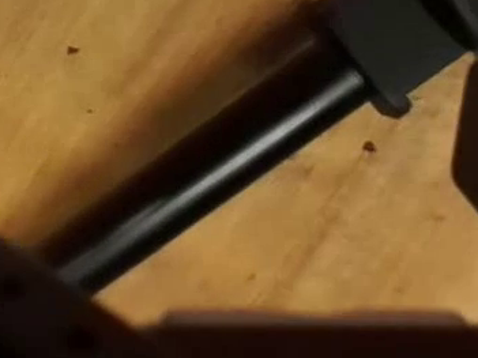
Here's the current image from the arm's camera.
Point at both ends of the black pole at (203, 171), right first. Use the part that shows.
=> (350, 62) and (58, 280)
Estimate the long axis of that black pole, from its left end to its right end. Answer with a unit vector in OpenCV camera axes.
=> x=0.80, y=-0.60, z=0.01
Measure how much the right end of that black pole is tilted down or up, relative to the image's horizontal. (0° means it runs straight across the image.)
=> 37° up.
